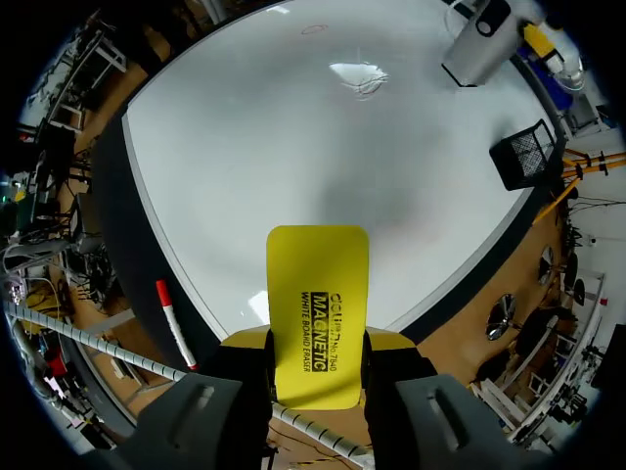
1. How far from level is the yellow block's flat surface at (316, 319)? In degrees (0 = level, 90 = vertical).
7°.
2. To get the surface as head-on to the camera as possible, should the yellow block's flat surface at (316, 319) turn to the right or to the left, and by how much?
Turn it 2° left.
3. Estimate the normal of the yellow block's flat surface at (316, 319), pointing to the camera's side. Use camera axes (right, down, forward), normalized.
x=0.02, y=-0.09, z=-1.00
